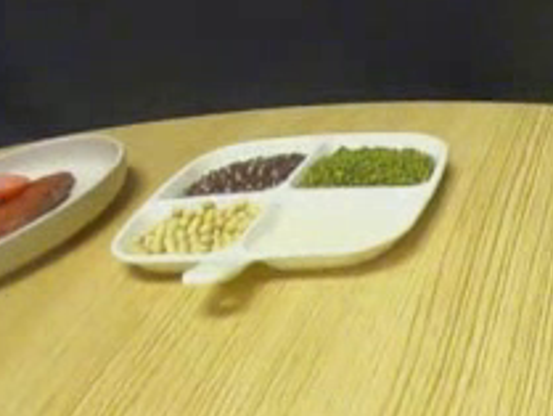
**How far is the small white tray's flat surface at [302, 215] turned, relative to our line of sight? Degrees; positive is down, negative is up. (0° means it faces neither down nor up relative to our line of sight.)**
-64

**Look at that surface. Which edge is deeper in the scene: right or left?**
the left edge

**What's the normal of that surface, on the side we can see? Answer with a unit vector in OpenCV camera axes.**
[-0.24, -0.88, -0.41]

